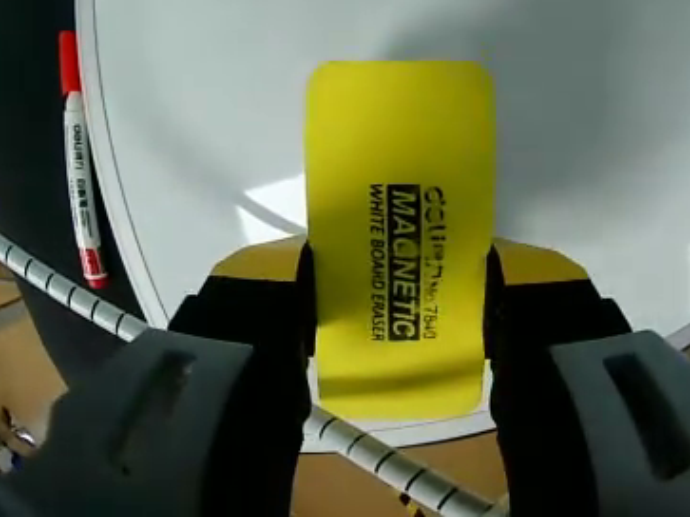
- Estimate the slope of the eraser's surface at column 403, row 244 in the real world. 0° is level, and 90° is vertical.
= 6 degrees
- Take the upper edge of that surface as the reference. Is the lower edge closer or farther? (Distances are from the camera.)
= farther
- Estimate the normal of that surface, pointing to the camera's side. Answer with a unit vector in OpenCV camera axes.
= [-0.10, 0.29, -0.95]
